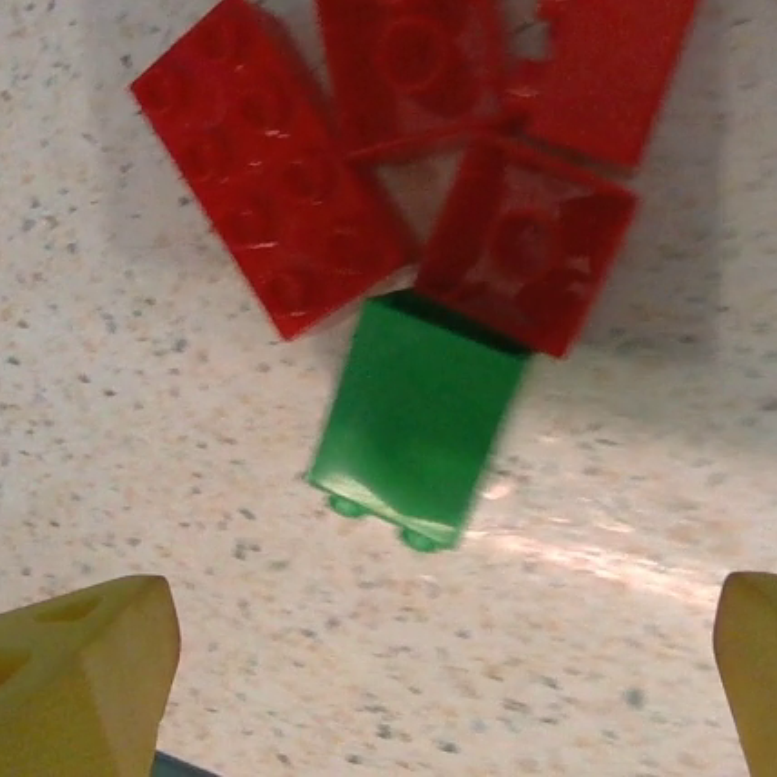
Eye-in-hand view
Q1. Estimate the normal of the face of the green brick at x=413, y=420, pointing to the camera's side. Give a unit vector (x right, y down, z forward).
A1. x=-0.30, y=0.23, z=-0.93

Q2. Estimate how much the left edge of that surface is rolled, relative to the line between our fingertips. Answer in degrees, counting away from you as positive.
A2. 13

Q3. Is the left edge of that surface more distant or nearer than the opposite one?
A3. More distant

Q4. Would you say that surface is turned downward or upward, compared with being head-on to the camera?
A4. Down

